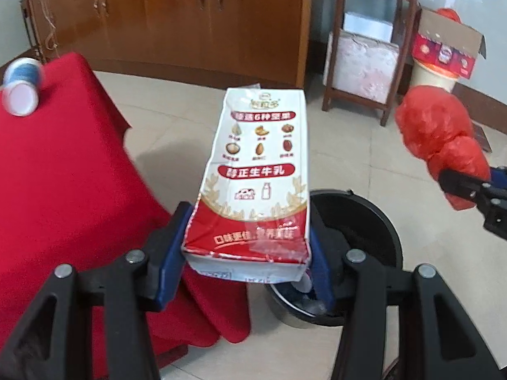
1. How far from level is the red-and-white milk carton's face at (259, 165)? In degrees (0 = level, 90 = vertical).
11 degrees
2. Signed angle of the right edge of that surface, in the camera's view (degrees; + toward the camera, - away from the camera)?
7
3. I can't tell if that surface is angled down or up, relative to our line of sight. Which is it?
up
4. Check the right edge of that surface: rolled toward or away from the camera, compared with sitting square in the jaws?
toward
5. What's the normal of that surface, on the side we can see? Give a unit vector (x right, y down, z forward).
(-0.11, -0.52, -0.85)
